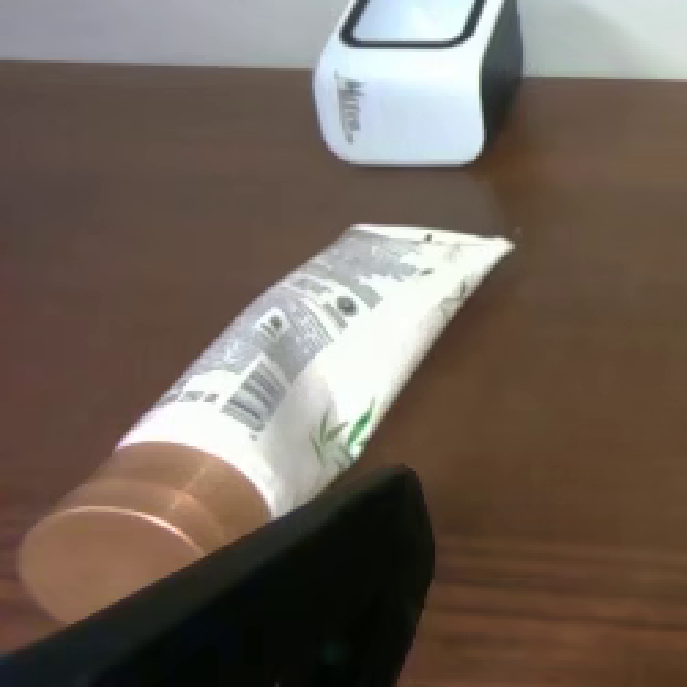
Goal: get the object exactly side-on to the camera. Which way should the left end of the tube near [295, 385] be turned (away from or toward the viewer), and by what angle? turn it 52 degrees away from the viewer
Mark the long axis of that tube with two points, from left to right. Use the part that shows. [53, 616] and [475, 211]
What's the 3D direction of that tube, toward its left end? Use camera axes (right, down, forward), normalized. (-0.42, 0.46, -0.78)
